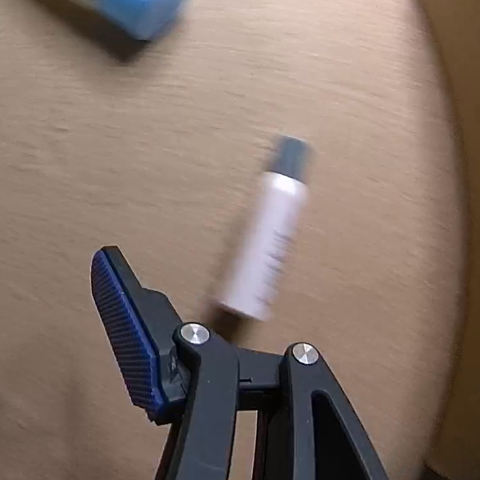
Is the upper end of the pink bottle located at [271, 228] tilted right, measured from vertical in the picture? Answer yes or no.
Yes
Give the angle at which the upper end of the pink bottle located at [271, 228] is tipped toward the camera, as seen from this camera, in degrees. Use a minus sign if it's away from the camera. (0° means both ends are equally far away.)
-19
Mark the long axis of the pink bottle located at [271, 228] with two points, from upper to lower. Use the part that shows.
[293, 138] and [239, 315]
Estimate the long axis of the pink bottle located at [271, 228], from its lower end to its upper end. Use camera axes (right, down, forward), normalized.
(0.32, -0.91, 0.26)
